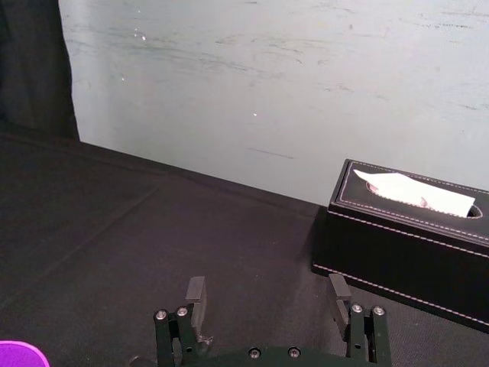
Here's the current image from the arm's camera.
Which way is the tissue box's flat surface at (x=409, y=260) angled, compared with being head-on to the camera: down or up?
down
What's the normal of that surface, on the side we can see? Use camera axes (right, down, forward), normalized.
[-0.41, 0.44, -0.80]
